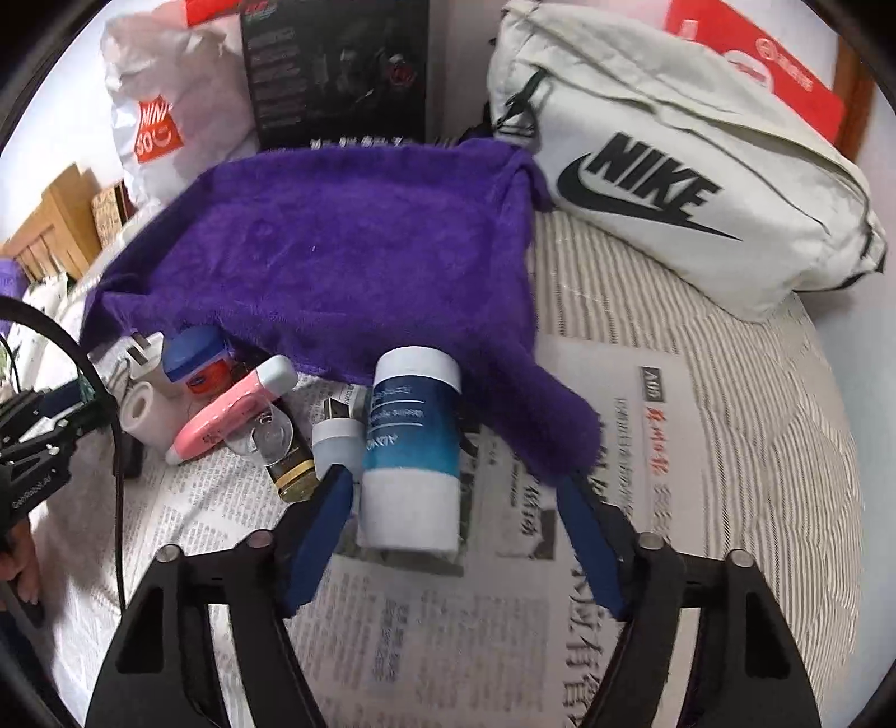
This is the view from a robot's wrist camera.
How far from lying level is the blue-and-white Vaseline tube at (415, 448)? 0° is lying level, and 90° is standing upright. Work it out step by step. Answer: Ends: lower (410, 550); upper (422, 346)
Axis, upper to lower (right, down, forward): (-0.02, 0.85, -0.52)
Up: (0.04, -0.56, -0.83)
Result: 3 degrees
